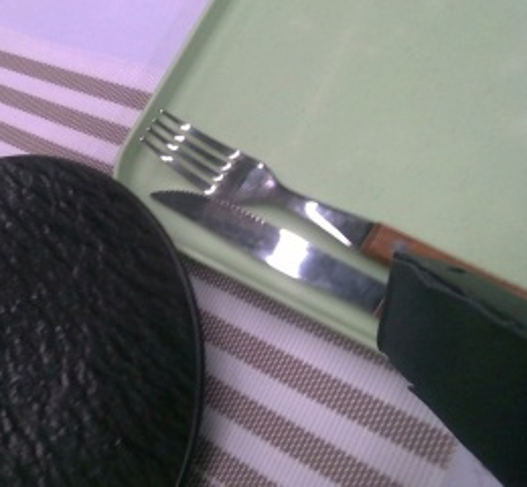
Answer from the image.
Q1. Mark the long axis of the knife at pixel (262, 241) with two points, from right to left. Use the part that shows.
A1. (382, 304) and (156, 186)

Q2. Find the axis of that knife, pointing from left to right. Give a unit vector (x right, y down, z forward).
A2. [0.86, 0.47, -0.21]

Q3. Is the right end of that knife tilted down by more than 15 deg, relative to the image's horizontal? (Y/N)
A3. Y

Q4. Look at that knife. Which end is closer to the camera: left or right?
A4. the right end

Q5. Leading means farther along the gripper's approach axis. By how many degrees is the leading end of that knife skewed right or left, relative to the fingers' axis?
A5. left by 52 deg

